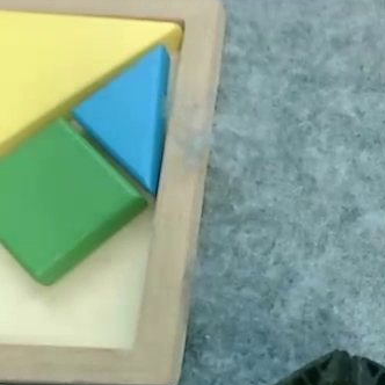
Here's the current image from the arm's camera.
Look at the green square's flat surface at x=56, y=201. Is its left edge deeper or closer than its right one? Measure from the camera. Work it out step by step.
Normal (right, down, forward): [-0.26, -0.40, -0.88]
Result: deeper
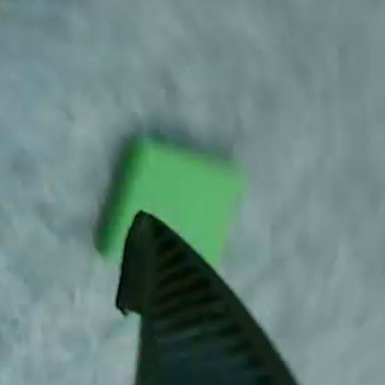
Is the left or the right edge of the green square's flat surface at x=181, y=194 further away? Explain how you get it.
Normal (right, down, forward): [0.54, 0.22, -0.81]
Result: right
